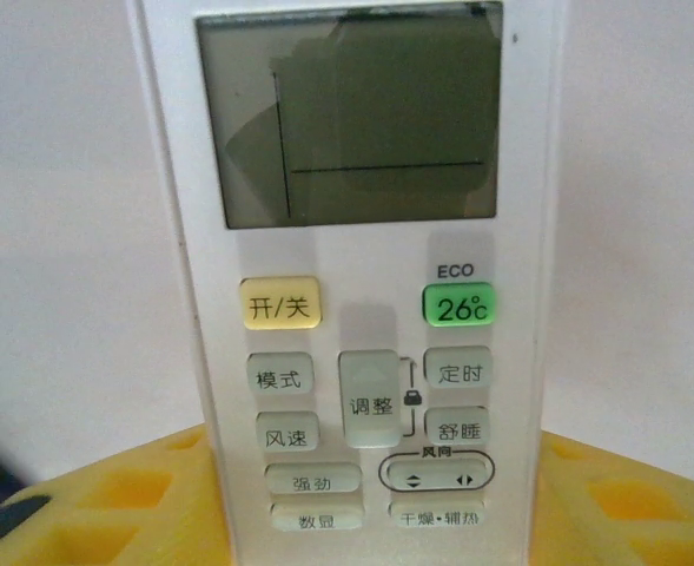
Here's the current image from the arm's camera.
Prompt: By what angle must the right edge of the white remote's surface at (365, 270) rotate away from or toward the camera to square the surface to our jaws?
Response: turn it 2 degrees away from the camera

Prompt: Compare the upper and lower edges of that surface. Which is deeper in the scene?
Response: the lower edge

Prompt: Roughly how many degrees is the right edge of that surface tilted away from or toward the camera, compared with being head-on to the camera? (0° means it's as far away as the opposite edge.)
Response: 4 degrees toward the camera

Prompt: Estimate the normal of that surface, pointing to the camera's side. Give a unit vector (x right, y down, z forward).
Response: (-0.10, 0.26, -0.96)

